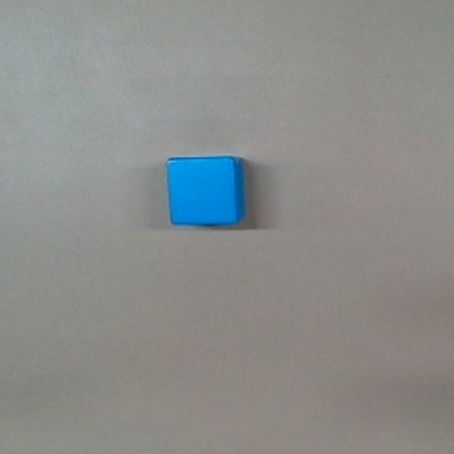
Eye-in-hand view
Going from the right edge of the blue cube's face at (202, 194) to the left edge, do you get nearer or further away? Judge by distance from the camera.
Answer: Further away
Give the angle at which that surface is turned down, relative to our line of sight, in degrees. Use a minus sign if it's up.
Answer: 2
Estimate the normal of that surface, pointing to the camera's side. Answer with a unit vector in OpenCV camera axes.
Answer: (-0.12, 0.08, -0.99)
